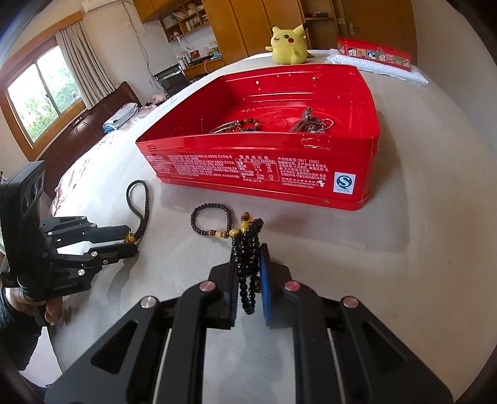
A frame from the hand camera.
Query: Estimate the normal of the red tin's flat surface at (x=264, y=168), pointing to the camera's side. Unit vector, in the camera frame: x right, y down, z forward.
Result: [-0.38, 0.75, -0.54]
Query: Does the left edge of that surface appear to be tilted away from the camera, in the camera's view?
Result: Yes.
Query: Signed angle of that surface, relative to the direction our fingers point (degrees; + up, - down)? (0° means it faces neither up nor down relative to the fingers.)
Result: -40
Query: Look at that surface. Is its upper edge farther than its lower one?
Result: No.
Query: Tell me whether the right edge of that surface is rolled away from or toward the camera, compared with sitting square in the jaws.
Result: Toward the camera.
